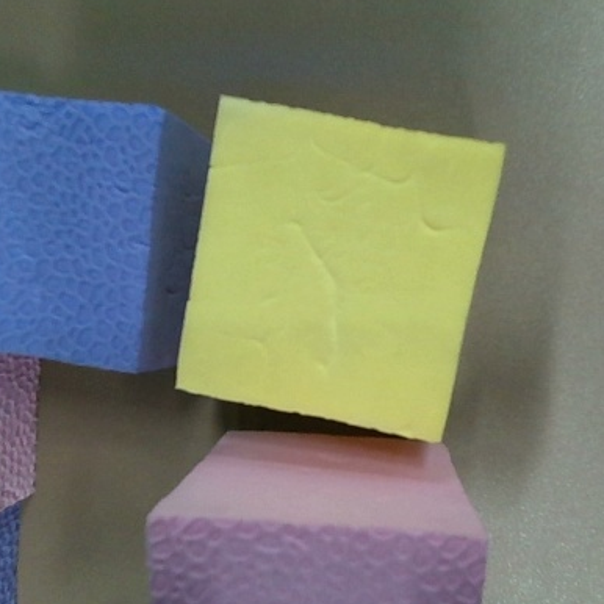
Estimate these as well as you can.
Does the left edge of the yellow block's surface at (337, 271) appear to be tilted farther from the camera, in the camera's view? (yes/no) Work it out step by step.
Normal (right, down, forward): [-0.24, -0.01, -0.97]
Result: yes
